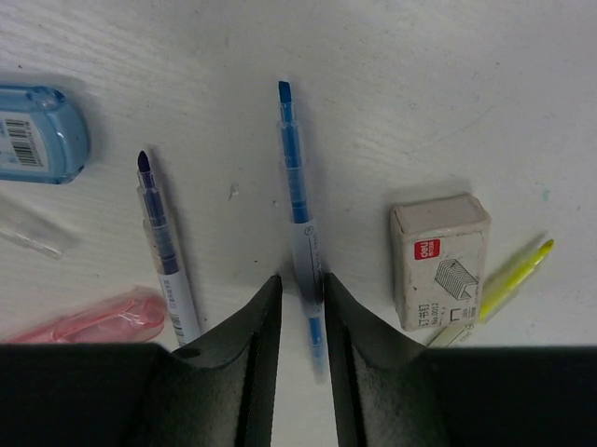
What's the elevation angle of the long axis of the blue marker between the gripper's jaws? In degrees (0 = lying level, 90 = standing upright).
2°
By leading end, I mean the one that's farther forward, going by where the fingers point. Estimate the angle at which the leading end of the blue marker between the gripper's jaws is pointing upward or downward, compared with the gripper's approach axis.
74° up
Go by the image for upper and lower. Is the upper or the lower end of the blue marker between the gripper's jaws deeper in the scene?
lower
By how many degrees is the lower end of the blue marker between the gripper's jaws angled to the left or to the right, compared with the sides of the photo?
8° right
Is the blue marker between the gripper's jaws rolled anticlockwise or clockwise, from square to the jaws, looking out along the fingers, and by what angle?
6° anticlockwise
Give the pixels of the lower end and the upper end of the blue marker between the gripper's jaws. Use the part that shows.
<322, 370> and <282, 81>
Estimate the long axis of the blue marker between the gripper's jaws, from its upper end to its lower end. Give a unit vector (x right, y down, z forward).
[0.12, 0.83, 0.55]
